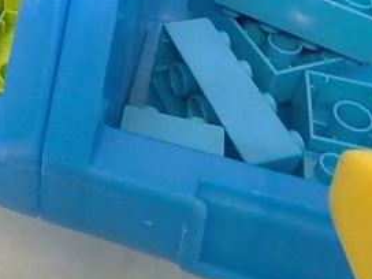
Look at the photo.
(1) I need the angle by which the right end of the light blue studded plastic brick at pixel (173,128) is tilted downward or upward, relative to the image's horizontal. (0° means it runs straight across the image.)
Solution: downward by 14 degrees
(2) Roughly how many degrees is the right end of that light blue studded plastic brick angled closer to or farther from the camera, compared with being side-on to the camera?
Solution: farther from the camera by 5 degrees
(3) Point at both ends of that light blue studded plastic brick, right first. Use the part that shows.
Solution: (225,142) and (122,115)
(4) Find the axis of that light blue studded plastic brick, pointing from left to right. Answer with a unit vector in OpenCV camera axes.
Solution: (0.97, 0.22, 0.12)
